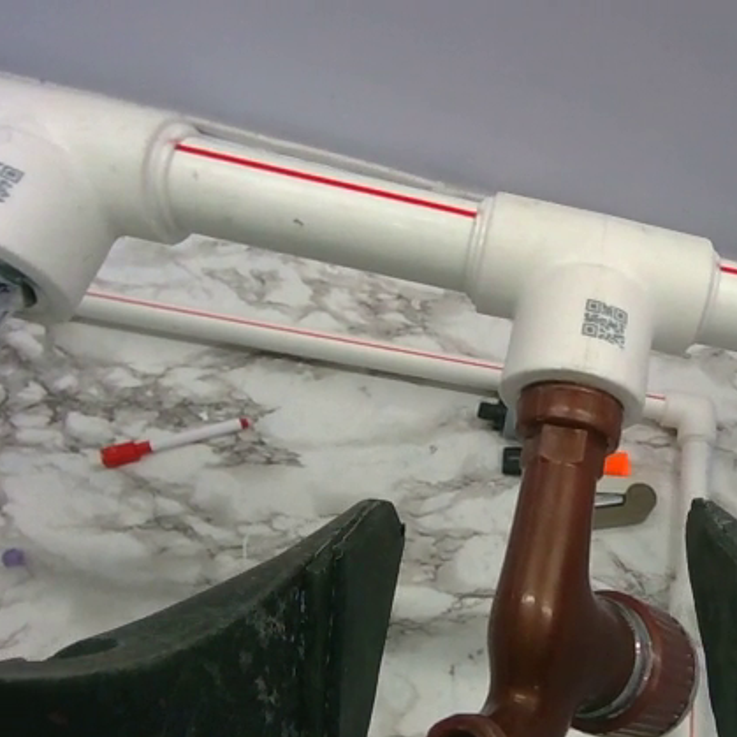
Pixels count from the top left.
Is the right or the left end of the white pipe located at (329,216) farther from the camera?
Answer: left
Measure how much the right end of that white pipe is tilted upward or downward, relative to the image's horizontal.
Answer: down by 12 degrees
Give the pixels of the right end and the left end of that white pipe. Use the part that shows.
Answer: (471,248) and (165,180)
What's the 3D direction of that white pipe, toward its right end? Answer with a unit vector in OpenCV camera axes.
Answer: [0.96, 0.20, -0.20]
